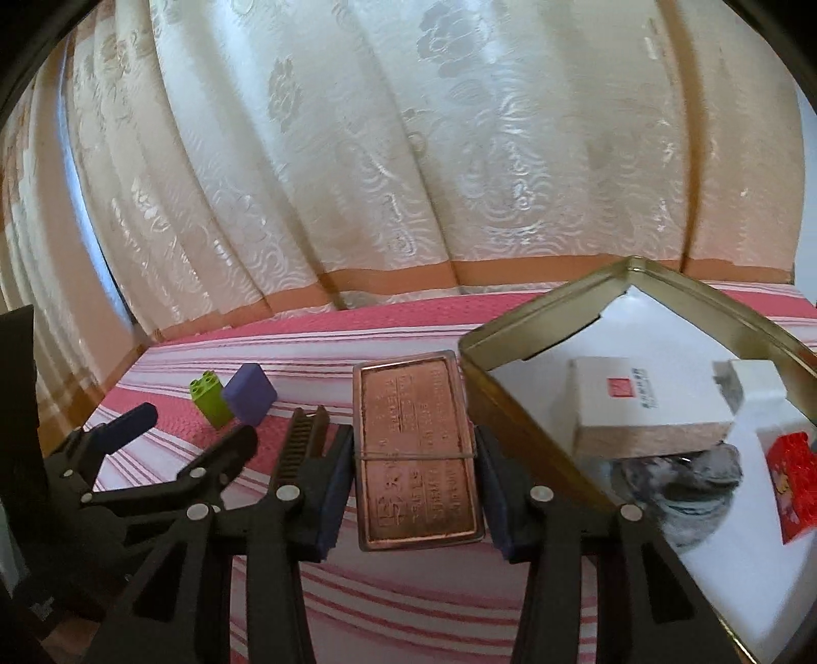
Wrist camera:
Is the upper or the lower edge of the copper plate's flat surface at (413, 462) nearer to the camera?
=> Lower
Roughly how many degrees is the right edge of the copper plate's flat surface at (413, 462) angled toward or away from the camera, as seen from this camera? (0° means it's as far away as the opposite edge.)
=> Toward by 6 degrees
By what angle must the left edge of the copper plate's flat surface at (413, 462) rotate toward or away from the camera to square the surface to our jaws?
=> Turn it toward the camera by 7 degrees
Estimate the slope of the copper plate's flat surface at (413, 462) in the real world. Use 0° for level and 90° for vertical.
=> 18 degrees
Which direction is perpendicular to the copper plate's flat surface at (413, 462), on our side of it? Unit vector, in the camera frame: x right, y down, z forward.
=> x=-0.12, y=-0.64, z=-0.76
